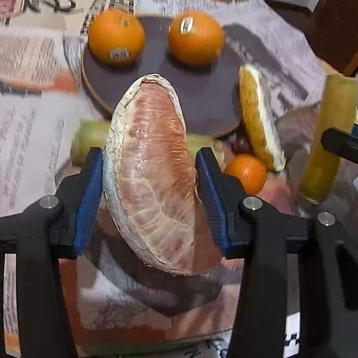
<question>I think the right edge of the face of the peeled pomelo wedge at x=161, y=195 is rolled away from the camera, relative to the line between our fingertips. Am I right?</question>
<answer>yes</answer>
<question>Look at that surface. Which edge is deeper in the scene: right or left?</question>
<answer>right</answer>
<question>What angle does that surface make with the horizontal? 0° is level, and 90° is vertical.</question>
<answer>11°</answer>
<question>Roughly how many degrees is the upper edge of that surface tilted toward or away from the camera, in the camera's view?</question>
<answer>10° away</answer>
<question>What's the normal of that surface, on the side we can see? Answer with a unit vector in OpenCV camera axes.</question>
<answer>(0.25, -0.24, -0.94)</answer>
